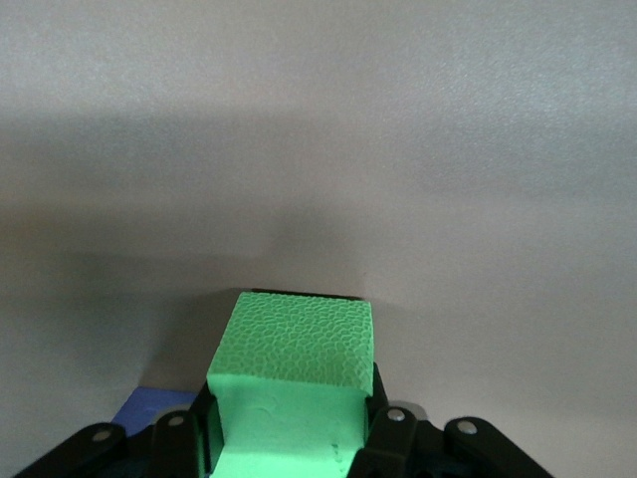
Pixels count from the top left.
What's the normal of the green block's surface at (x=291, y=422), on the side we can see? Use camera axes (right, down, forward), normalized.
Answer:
x=-0.07, y=0.32, z=-0.95
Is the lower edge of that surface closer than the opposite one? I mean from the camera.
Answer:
no
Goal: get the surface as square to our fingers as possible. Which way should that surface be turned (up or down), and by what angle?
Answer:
turn it 12 degrees up
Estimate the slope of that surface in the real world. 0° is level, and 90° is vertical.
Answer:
2 degrees
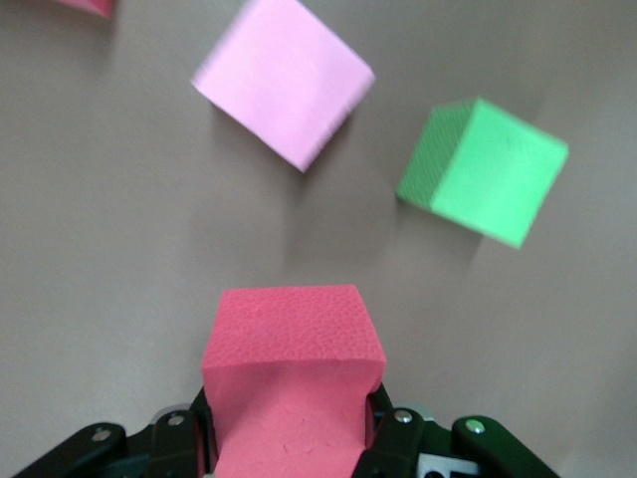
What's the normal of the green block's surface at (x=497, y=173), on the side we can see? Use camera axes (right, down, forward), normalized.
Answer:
x=0.10, y=0.23, z=-0.97
